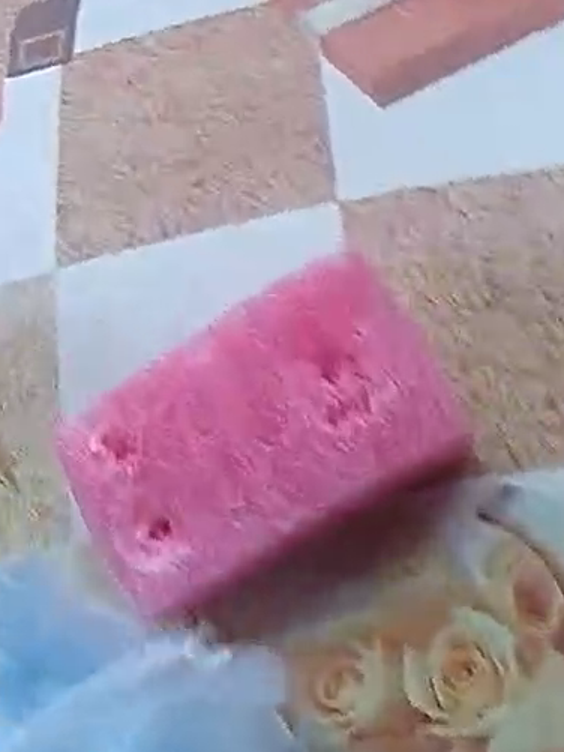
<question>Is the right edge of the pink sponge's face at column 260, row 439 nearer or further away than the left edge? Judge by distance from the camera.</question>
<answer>Nearer.</answer>
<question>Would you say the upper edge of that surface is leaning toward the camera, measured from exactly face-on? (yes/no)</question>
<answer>No.</answer>
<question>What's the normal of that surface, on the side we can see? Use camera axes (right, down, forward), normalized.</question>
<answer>[-0.18, -0.25, -0.95]</answer>
